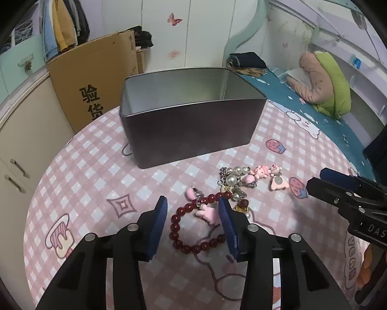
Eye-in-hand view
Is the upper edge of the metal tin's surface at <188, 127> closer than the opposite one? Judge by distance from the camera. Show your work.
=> Normal (right, down, forward): (0.33, 0.74, -0.59)
Result: Yes
